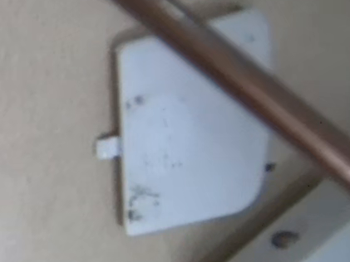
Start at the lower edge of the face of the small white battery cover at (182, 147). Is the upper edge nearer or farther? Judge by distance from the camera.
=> nearer
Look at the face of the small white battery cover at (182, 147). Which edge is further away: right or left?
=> right
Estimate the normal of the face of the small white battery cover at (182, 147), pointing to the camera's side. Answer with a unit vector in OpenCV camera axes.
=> x=0.60, y=0.31, z=-0.73
